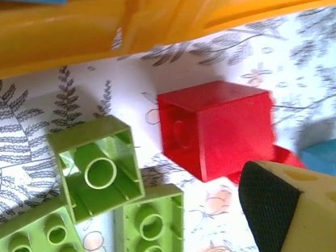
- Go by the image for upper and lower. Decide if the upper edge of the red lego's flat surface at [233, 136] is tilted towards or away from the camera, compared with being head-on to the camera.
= Towards.
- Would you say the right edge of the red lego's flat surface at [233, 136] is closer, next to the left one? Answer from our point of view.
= No.
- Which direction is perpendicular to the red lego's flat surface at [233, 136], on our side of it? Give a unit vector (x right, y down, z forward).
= x=0.53, y=0.27, z=-0.81
